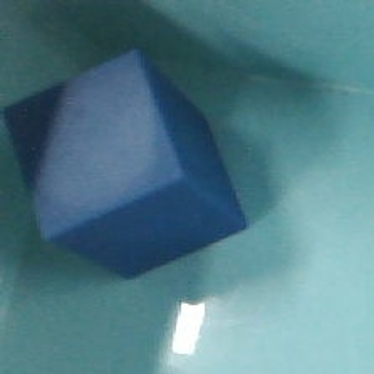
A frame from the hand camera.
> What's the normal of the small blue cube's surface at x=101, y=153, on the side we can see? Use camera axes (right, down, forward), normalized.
[-0.40, -0.38, -0.83]
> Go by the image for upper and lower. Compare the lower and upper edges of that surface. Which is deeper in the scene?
the upper edge
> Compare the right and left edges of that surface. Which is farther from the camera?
the left edge
